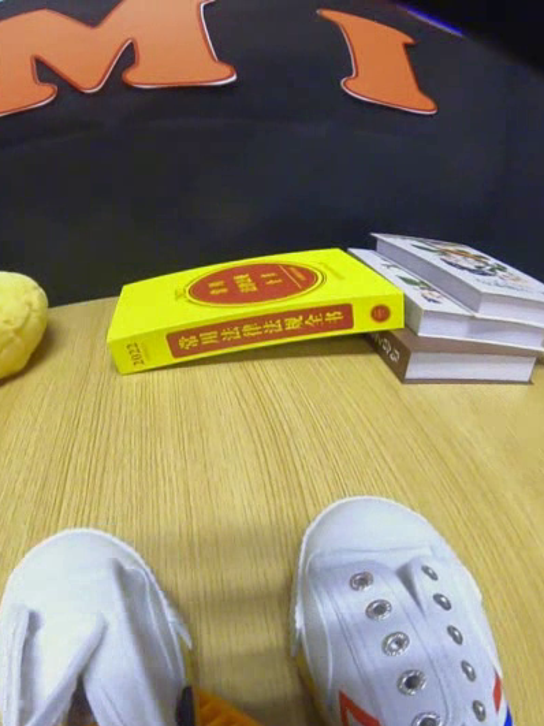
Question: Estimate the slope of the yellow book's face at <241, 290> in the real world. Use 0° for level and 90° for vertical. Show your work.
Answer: Normal (right, down, forward): x=-0.13, y=-0.84, z=-0.52
Up: x=0.02, y=-0.85, z=-0.53
Result: 8 deg

